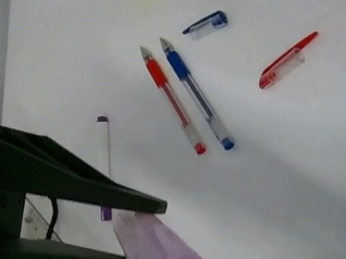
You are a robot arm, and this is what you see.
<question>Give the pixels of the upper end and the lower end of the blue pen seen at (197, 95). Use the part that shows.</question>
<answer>(161, 38) and (231, 148)</answer>
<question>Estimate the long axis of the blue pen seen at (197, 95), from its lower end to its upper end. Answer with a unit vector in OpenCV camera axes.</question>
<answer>(-0.45, -0.73, 0.51)</answer>
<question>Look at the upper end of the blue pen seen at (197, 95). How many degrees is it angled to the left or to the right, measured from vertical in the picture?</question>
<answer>to the left by 32°</answer>
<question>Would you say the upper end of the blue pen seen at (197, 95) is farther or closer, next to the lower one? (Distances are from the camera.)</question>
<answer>farther</answer>
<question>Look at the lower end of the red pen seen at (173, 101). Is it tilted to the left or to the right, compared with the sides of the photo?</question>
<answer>to the right</answer>
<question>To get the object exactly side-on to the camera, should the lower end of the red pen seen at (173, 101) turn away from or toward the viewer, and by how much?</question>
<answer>turn it away from the viewer by 32°</answer>
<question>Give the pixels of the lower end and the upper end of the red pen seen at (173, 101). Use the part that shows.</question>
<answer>(203, 153) and (141, 46)</answer>
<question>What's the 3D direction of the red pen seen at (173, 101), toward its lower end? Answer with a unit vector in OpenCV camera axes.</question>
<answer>(0.45, 0.75, -0.48)</answer>
